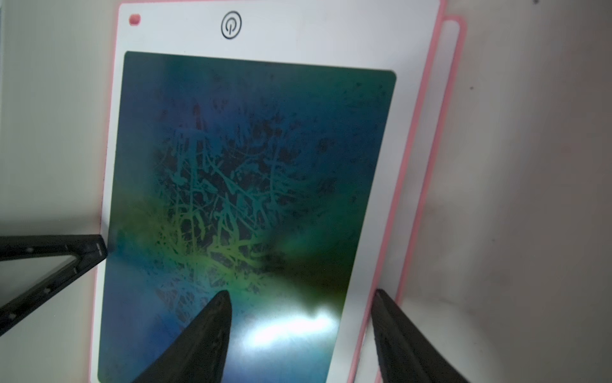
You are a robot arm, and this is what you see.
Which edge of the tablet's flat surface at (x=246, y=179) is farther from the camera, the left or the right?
Left

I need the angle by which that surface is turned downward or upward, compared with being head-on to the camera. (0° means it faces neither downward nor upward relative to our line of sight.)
Down by 1 deg

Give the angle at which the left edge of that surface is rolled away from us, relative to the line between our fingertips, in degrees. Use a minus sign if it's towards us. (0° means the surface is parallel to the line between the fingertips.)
20

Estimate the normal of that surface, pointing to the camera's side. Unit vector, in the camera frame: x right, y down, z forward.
[-0.33, 0.06, -0.94]

